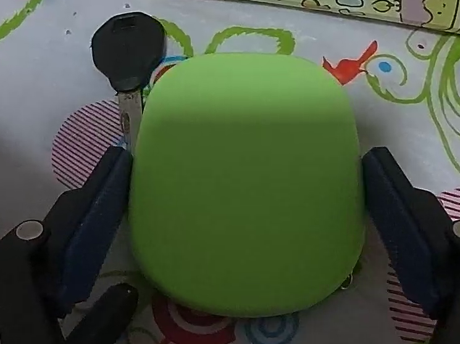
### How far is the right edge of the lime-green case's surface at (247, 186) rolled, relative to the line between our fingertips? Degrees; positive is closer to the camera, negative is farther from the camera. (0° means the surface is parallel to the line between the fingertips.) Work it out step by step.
Normal (right, down, forward): x=-0.04, y=-0.37, z=-0.93
Line between the fingertips: x=1.00, y=0.01, z=-0.04
Result: 0

